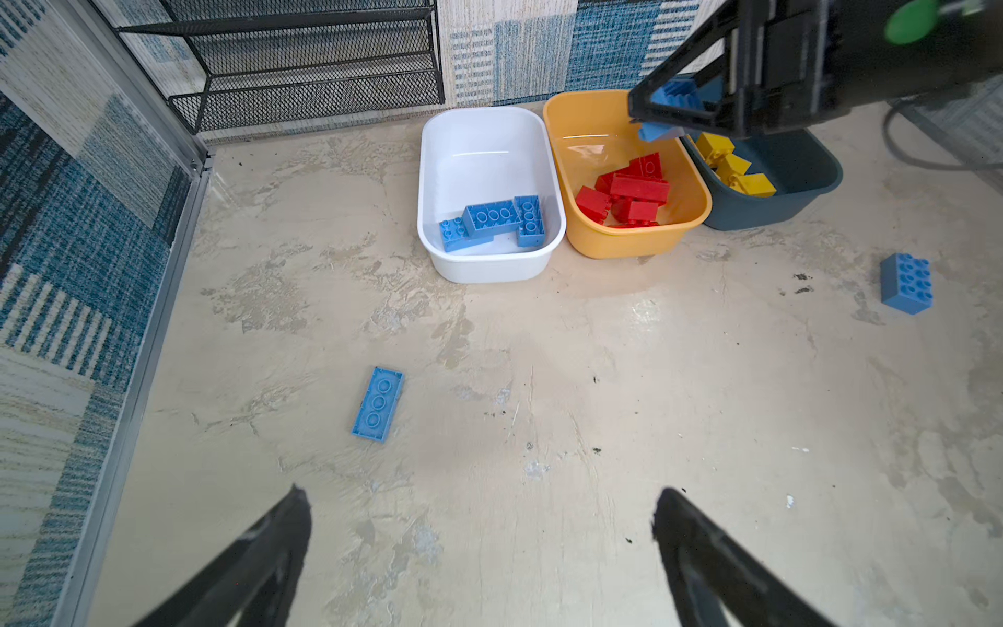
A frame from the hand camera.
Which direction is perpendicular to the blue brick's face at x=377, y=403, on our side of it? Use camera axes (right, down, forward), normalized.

x=0.04, y=-0.48, z=-0.88

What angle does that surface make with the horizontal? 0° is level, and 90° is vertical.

1°.

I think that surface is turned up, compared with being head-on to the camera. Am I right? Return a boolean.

True

